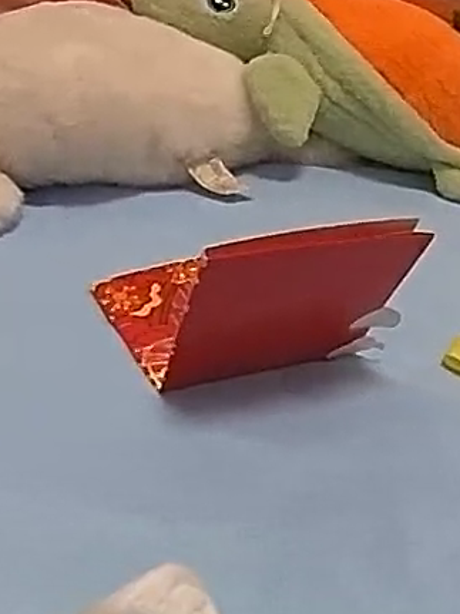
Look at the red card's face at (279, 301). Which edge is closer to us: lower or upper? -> Upper.
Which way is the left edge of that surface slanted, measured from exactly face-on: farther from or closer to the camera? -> Closer.
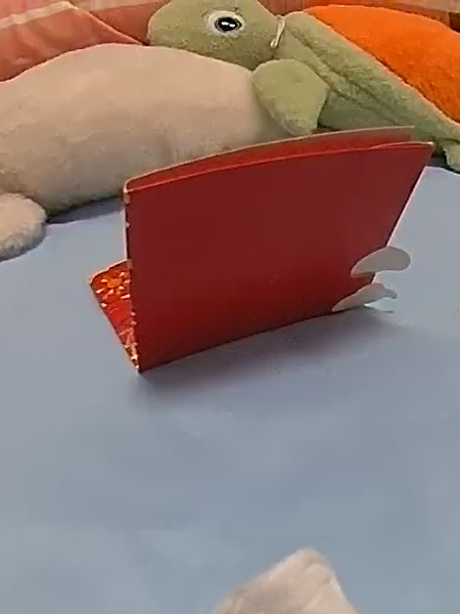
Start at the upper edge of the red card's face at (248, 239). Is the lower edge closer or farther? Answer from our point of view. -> Farther.
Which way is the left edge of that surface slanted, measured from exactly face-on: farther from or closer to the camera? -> Closer.
